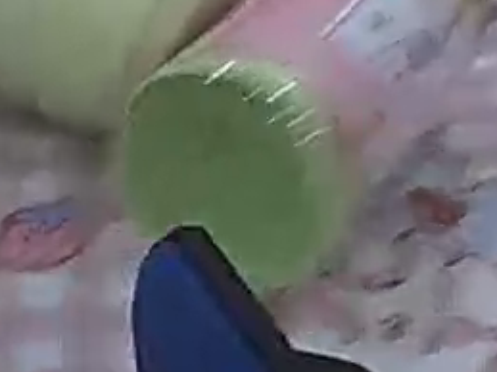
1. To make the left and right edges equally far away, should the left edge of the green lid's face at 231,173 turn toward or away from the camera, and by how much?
turn it toward the camera by 32 degrees
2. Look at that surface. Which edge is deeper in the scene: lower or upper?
lower
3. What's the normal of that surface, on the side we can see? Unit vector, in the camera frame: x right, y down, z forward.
[-0.48, 0.41, -0.78]
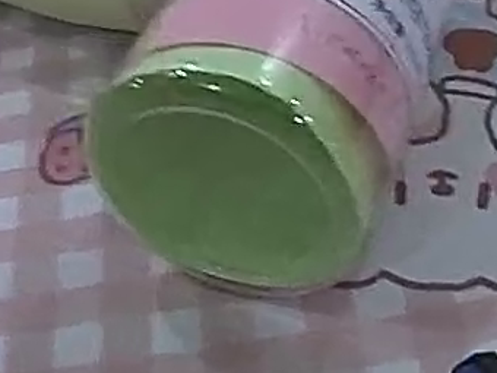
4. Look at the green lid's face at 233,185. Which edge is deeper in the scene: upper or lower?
lower
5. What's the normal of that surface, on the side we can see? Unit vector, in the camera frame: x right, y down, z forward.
[-0.33, 0.66, -0.68]
